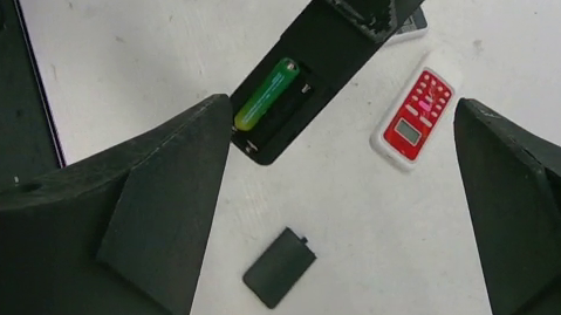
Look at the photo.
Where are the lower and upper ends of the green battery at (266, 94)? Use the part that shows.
(238, 129) and (294, 61)
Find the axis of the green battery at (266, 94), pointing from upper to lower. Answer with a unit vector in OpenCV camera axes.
x=-0.59, y=0.66, z=0.48
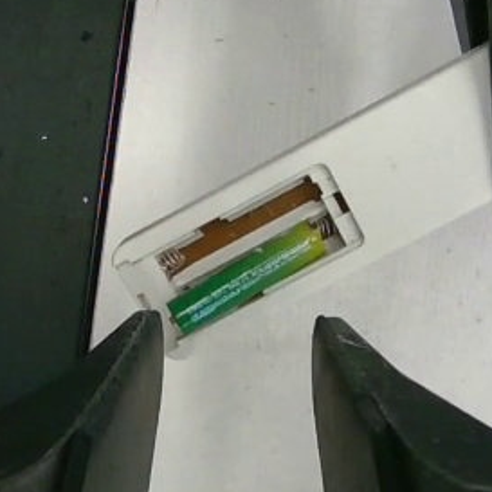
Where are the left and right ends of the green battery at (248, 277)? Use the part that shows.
(174, 321) and (321, 234)
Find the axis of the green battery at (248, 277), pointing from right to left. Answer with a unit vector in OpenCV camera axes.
x=-0.86, y=0.51, z=0.04
